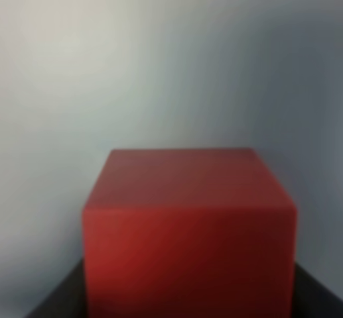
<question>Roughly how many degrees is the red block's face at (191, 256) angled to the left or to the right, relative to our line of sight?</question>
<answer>To the right by 6°.</answer>
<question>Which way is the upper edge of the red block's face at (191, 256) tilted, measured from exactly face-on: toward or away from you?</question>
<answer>Toward me.</answer>
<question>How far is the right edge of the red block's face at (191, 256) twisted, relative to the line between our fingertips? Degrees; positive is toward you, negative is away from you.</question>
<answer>0</answer>
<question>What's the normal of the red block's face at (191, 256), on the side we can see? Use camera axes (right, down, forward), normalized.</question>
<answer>x=0.04, y=0.27, z=-0.96</answer>
